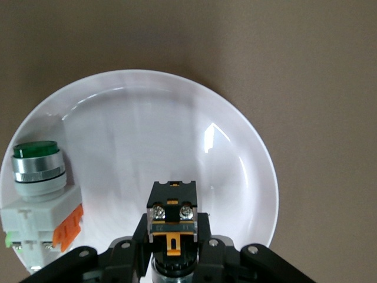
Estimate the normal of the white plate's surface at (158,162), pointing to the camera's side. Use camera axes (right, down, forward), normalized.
(0.01, 0.25, -0.97)
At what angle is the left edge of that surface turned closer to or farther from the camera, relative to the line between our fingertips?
0°
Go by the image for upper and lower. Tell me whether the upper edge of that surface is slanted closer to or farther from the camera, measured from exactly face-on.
closer to the camera
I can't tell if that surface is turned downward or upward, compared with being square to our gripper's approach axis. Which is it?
downward
